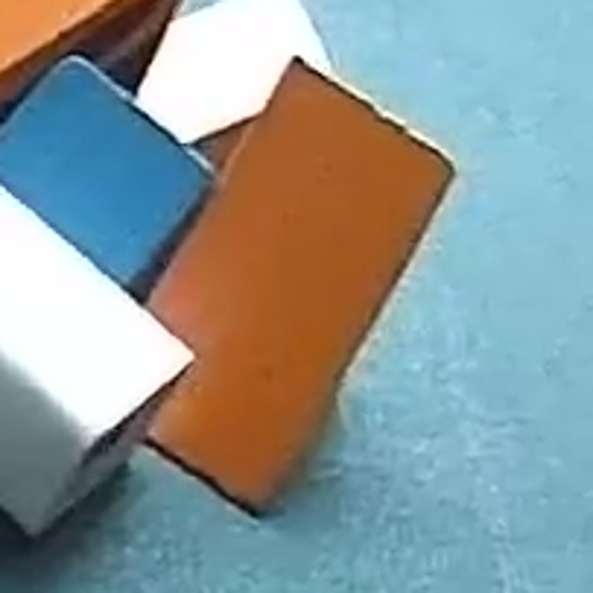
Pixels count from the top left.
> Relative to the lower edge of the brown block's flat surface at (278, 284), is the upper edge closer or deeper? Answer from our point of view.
Deeper
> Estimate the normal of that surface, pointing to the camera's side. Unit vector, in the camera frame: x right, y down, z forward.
[0.17, -0.16, -0.97]
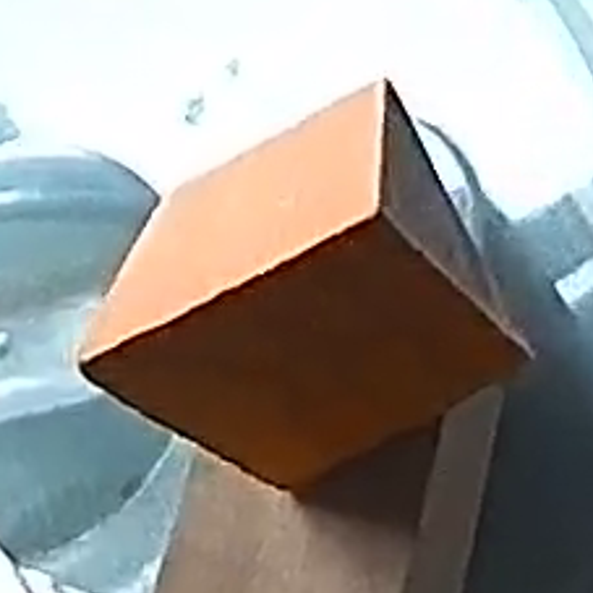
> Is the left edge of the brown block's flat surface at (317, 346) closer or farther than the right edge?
Closer
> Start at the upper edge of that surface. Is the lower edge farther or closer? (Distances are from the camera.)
Farther
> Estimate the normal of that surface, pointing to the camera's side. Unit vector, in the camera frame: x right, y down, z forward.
[0.21, 0.79, -0.58]
